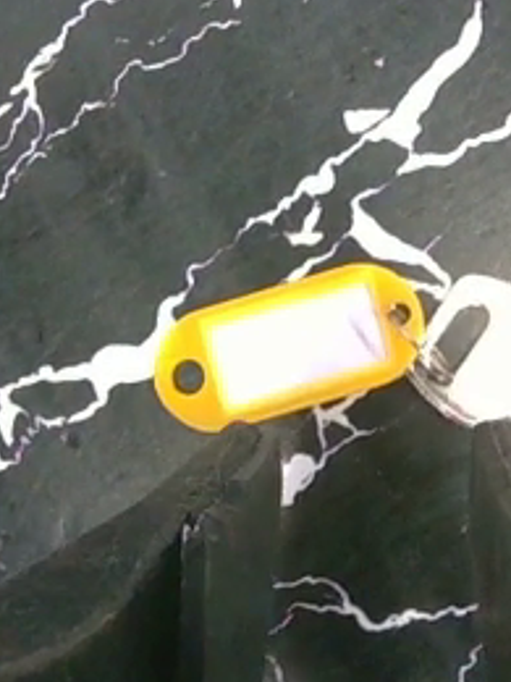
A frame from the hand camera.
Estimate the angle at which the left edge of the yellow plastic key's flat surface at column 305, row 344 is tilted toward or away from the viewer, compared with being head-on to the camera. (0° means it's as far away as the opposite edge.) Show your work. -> Normal (right, down, forward): [-0.14, 0.01, -0.99]
Result: Away by 5°
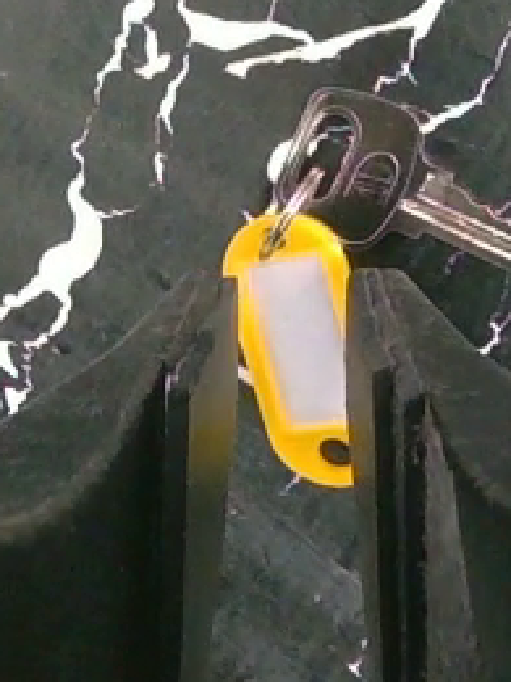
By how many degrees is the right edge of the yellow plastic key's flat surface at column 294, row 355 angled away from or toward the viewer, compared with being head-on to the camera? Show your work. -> Normal (right, down, forward): [-0.25, 0.40, -0.88]
Result: Toward by 13°
